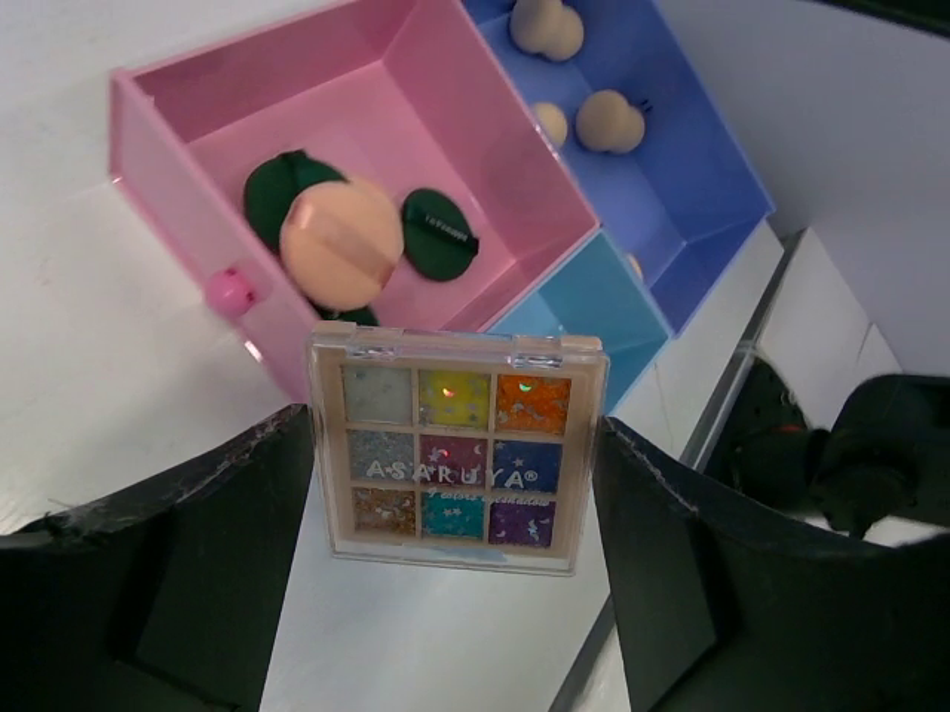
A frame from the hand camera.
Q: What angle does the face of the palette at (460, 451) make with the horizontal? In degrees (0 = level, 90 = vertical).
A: 49 deg
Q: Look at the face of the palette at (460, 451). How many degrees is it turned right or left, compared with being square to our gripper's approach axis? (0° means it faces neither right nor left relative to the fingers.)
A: 4 deg left
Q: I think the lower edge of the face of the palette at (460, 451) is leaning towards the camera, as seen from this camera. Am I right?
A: nope
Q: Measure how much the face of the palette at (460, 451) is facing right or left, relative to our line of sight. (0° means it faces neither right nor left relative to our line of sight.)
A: 6 deg left
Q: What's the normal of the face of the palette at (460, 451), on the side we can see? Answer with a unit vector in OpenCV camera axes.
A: [-0.07, 0.37, -0.93]
